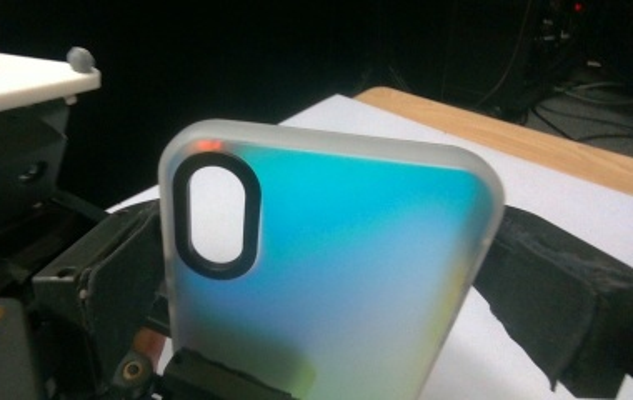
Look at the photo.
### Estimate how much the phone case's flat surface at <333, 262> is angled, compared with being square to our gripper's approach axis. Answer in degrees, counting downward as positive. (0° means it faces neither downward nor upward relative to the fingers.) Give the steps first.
Normal (right, down, forward): [0.01, 0.42, -0.91]
Fingers: [-0.10, -0.31, 0.95]
Result: 7

